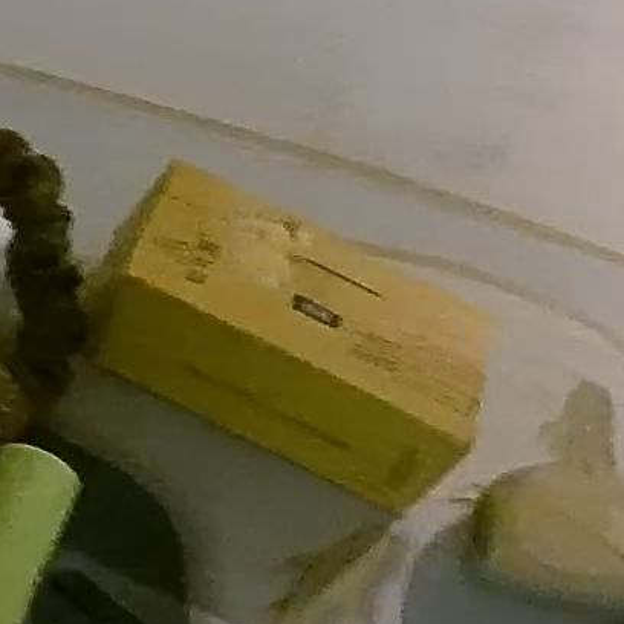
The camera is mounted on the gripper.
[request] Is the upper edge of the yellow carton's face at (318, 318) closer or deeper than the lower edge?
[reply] Deeper
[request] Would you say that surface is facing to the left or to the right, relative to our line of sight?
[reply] To the right
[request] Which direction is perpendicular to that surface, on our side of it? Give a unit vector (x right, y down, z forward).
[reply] [0.33, -0.52, -0.79]
